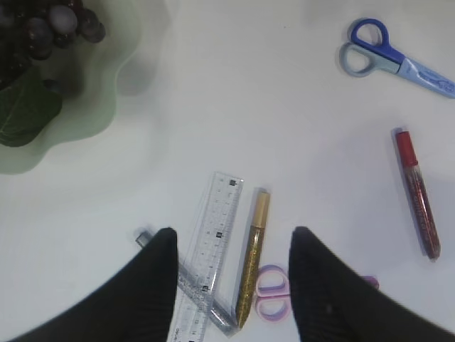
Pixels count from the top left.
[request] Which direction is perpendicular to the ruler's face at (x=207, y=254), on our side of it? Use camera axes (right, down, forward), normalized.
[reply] [0.08, 0.10, -0.99]
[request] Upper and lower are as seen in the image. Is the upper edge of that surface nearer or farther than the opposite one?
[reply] Nearer
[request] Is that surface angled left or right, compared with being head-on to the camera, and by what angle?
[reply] Right by 1 degree
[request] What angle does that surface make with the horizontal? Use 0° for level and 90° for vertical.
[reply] 1 degree
